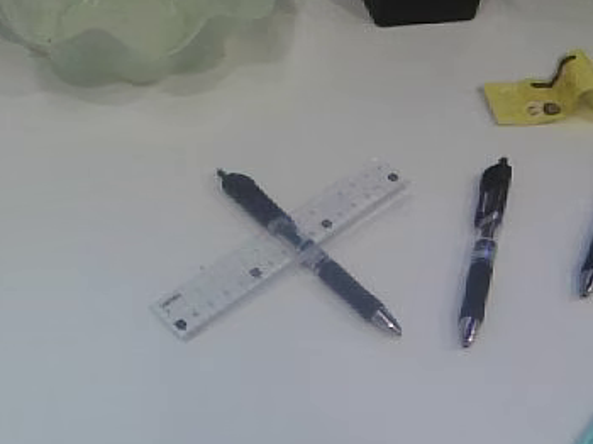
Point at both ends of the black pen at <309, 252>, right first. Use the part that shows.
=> <399, 336> and <221, 169>
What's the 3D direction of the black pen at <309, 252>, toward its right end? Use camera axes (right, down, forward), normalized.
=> [0.64, 0.59, -0.48]
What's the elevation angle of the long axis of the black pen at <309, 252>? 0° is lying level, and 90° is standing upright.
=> 0 degrees
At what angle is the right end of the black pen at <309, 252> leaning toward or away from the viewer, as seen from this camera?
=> 28 degrees toward the viewer
